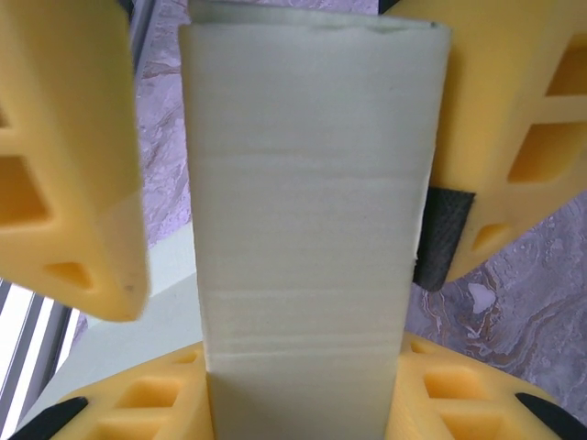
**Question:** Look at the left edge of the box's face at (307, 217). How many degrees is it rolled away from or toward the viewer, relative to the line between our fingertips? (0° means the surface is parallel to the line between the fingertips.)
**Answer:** Toward by 3°.

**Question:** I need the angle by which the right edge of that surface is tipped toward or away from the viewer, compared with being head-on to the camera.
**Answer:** Away by 6°.

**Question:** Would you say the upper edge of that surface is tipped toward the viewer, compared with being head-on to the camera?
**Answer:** Yes.

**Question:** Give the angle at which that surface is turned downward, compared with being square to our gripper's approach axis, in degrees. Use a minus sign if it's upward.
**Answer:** -3

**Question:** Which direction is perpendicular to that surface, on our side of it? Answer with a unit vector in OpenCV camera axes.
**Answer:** x=0.06, y=0.37, z=-0.93

